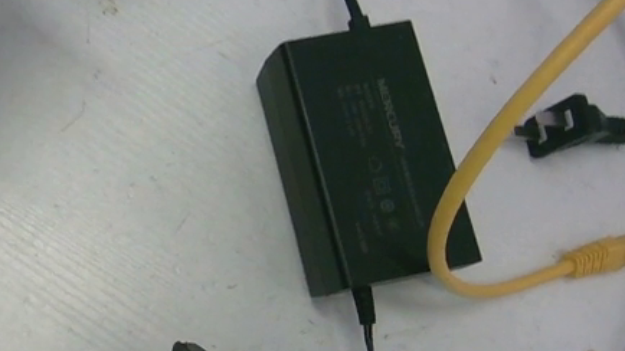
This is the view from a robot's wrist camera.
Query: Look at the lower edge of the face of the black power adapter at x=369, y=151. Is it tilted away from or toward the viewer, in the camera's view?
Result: toward
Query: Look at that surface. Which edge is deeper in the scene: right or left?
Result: right
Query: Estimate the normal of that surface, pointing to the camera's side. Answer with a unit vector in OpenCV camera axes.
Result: [0.36, -0.30, -0.88]
